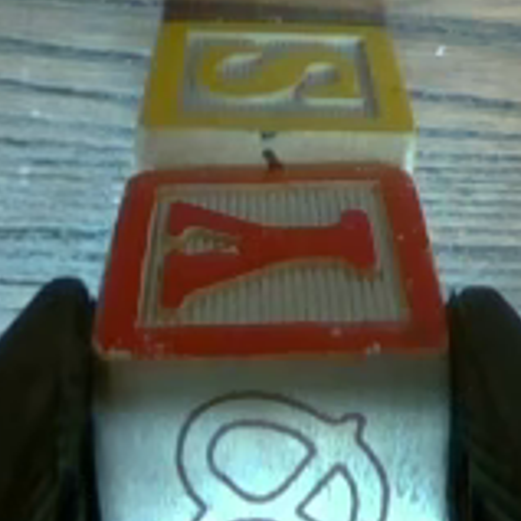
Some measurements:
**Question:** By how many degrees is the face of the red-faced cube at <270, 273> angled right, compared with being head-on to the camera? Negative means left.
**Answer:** 1

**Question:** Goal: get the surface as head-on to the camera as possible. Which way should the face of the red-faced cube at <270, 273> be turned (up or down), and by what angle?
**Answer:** turn it 53° down

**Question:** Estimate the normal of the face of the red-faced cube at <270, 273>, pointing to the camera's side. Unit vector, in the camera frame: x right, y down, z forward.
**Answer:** (0.00, -0.81, -0.59)

